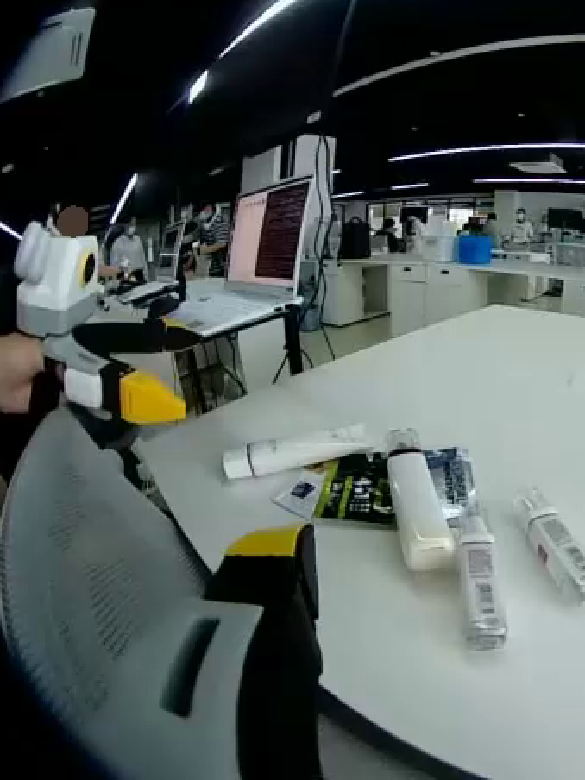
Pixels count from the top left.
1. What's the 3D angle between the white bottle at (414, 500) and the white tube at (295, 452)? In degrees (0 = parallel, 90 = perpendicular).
71°.
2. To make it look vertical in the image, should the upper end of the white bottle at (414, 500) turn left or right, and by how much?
Turn it right by 13°.
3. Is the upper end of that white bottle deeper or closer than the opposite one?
Deeper.
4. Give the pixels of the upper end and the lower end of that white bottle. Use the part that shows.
(398, 429) and (432, 569)
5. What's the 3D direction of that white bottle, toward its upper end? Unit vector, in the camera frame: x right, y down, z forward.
[0.18, -0.44, 0.88]
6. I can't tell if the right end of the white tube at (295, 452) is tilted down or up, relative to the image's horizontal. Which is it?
Up.
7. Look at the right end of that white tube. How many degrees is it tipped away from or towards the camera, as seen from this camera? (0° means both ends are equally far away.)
Away from the camera by 4°.
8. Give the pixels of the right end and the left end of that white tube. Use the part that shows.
(369, 435) and (223, 466)
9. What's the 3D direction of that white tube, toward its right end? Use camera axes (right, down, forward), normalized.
[0.98, -0.16, 0.09]
